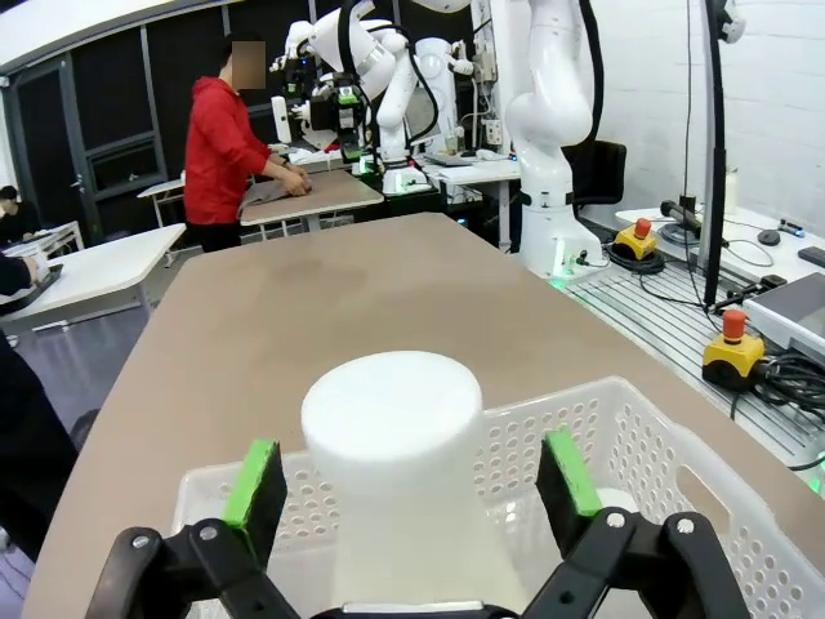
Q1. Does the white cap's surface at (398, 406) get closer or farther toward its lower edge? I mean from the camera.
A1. Closer

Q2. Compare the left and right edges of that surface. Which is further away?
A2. The left edge

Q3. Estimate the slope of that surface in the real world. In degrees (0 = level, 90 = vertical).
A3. 3 degrees

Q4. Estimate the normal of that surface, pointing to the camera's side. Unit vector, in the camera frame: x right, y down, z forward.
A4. [-0.07, -0.89, -0.45]

